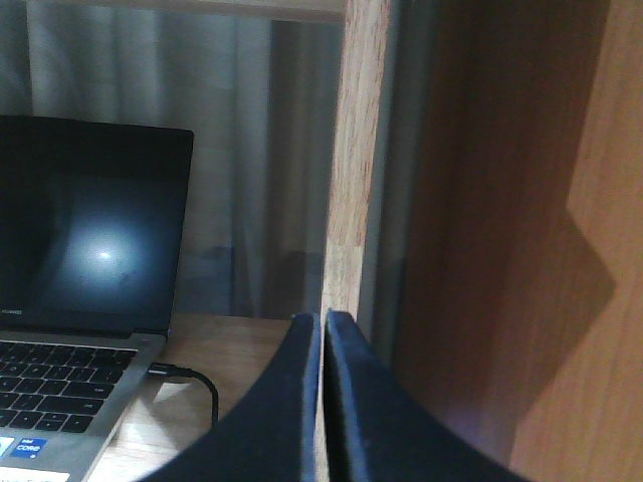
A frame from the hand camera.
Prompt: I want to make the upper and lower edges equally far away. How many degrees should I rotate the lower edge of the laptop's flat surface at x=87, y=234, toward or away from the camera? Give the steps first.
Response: Normal (right, down, forward): (0.02, -0.18, -0.98)
Result: turn it 12 degrees away from the camera

